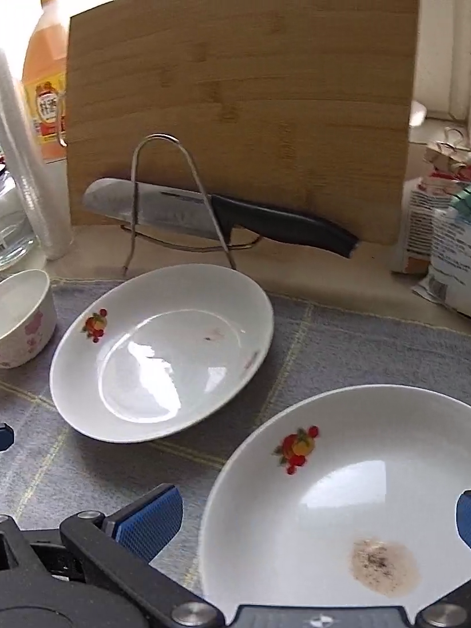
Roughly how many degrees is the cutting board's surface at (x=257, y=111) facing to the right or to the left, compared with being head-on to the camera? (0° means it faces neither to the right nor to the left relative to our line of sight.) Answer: 24 degrees to the left
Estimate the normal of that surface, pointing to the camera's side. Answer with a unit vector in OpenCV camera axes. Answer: x=-0.43, y=0.37, z=-0.82
